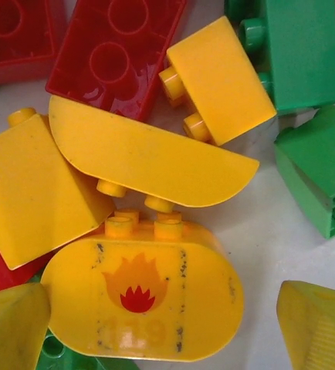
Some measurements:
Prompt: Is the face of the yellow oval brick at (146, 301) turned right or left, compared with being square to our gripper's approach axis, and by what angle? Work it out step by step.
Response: Normal (right, down, forward): x=-0.01, y=0.10, z=-0.99
Fingers: x=-0.02, y=-0.43, z=0.90
Result: left by 2 degrees

